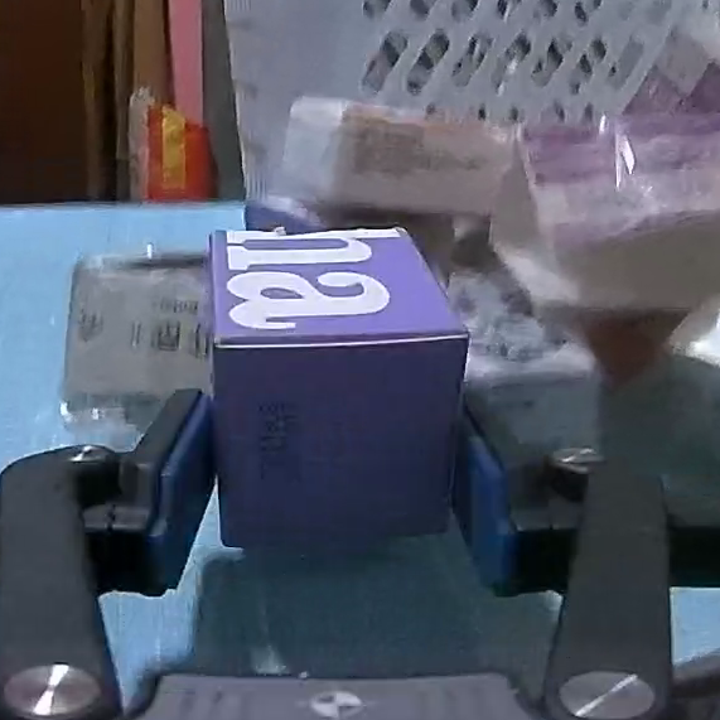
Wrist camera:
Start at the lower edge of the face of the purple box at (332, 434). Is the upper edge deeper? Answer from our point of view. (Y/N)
N
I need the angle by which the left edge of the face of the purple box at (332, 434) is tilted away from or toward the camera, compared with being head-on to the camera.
2 degrees toward the camera
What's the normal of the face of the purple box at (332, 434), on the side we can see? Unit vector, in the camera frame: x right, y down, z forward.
(0.06, 0.41, -0.91)
